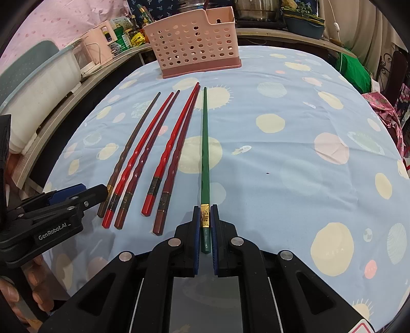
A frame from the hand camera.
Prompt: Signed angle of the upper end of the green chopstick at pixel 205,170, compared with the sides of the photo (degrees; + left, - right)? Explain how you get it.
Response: Ends: upper 205,87; lower 205,253
Result: 0

